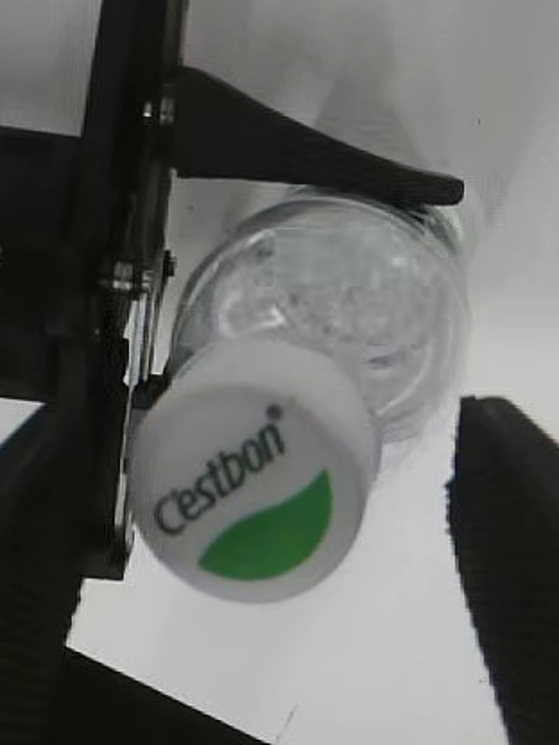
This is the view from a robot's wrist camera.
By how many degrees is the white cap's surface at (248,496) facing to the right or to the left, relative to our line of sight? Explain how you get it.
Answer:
Normal (right, down, forward): [-0.09, 0.13, -0.99]
Result: To the left by 7°
